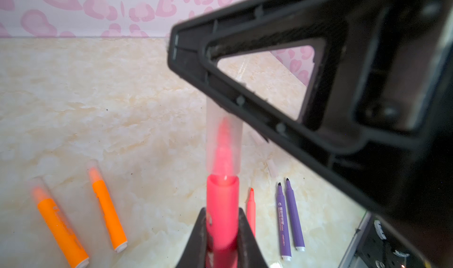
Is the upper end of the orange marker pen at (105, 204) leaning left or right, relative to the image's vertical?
Left
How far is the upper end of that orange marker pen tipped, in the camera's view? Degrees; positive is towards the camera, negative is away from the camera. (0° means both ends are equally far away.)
-22
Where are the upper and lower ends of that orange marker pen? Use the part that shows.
(90, 160) and (122, 250)
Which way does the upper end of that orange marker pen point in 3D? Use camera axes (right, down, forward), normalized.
[-0.61, -0.73, 0.31]
